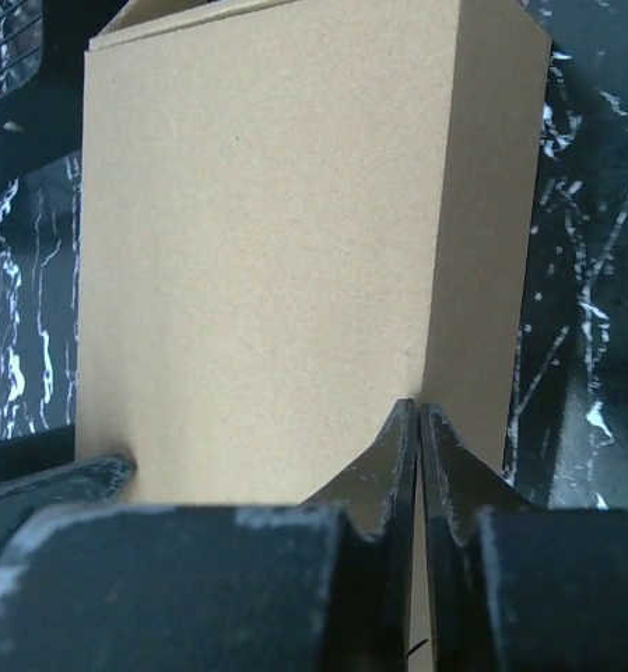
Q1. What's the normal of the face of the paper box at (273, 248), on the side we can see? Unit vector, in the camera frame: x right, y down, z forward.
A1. x=-0.69, y=0.04, z=-0.72

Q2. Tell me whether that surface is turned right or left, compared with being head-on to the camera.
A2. left

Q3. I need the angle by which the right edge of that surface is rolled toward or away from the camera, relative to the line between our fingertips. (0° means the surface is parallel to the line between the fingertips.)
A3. 32° toward

